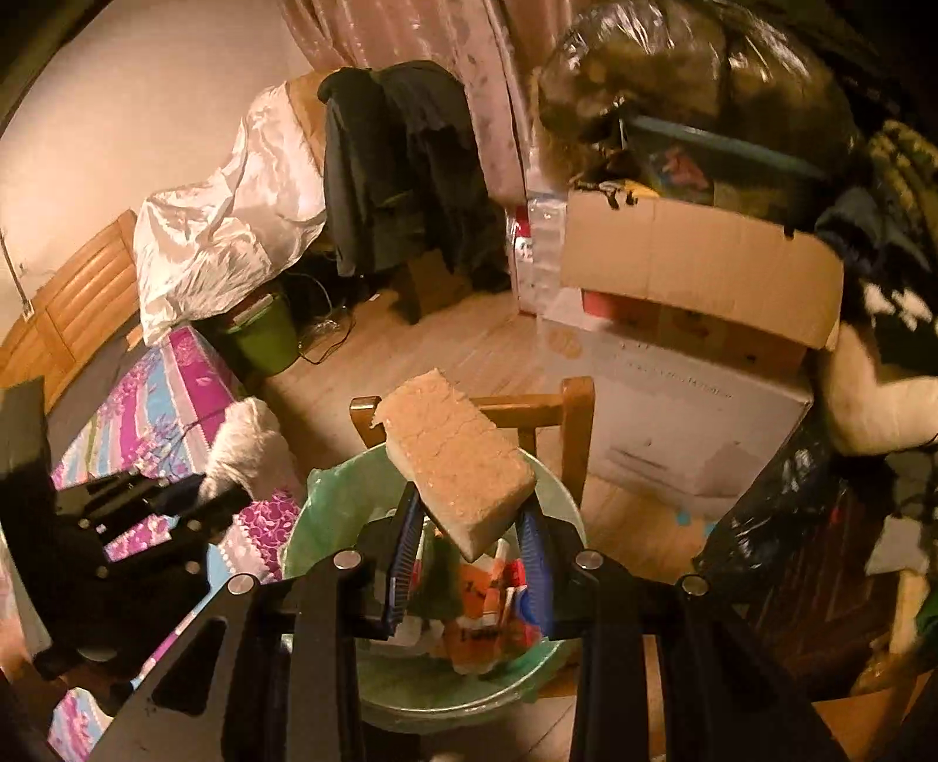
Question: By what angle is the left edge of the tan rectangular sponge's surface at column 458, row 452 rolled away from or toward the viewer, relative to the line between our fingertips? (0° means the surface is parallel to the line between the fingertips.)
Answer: 3 deg away

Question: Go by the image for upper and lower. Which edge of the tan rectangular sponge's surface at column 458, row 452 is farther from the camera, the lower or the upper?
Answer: Upper

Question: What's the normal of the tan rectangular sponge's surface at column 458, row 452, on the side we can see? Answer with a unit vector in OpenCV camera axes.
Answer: (-0.05, -0.62, -0.78)

